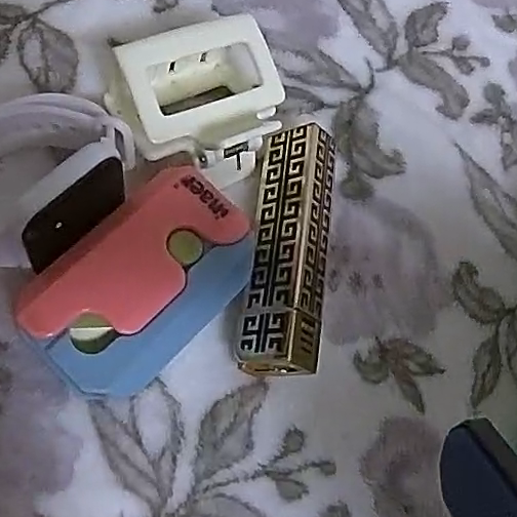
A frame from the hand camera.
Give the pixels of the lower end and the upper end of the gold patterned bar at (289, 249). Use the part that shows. (276, 376) and (299, 121)
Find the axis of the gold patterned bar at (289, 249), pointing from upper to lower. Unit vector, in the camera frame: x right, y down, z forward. x=-0.10, y=0.91, z=-0.41
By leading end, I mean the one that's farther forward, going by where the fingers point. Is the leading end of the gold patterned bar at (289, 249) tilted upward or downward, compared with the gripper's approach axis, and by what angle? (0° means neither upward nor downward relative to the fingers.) Up by 51°.
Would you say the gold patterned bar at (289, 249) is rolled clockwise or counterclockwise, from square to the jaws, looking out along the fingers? CW.
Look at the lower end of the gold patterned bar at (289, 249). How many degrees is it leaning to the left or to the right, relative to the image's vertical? Left by 5°.
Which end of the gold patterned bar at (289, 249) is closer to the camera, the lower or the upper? Lower.
